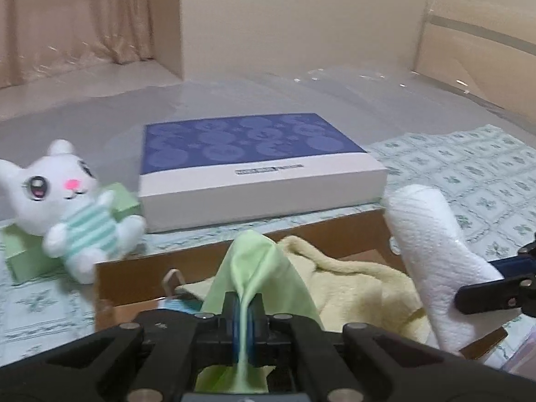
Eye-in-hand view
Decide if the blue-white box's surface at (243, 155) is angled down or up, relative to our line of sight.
Up
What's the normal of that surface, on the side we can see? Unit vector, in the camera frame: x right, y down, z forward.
(0.05, -0.84, -0.54)
